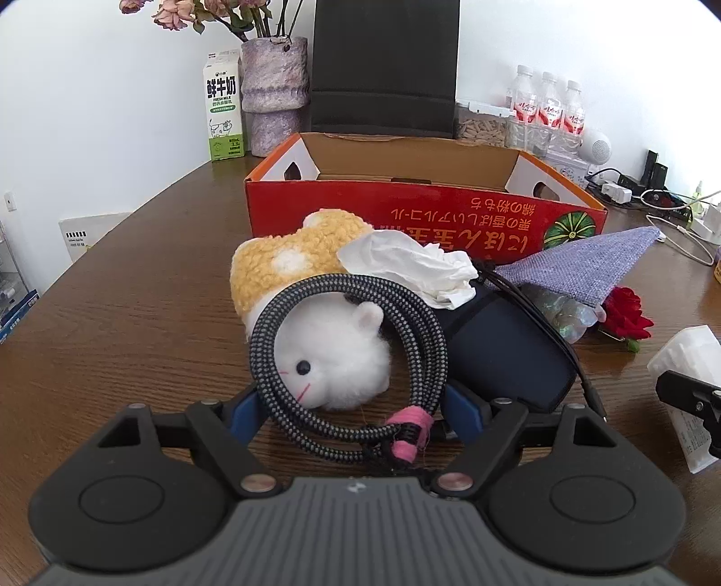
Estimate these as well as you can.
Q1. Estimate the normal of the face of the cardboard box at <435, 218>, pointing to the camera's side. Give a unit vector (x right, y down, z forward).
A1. [-0.02, 0.64, -0.77]

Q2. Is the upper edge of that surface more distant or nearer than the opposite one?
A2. nearer

